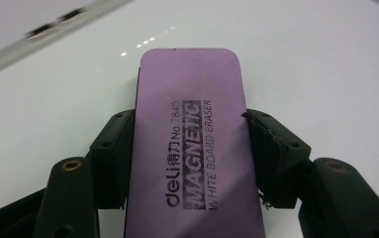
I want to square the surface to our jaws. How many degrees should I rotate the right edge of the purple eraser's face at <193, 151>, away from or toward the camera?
0 degrees

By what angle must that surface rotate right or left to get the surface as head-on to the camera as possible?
Turn it 6 degrees left

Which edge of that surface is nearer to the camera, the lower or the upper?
The lower edge

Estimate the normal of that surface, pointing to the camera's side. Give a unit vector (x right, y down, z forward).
(0.08, -0.42, -0.90)

